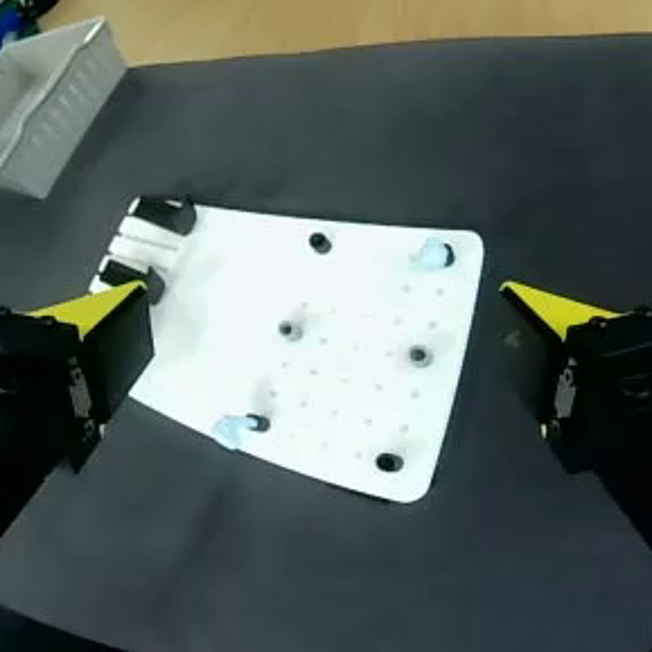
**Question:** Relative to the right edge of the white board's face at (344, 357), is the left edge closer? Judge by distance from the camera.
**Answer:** Nope

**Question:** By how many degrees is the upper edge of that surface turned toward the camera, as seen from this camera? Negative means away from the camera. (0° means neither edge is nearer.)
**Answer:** -14

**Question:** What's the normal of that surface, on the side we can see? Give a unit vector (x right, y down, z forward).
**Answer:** x=-0.38, y=-0.29, z=-0.88

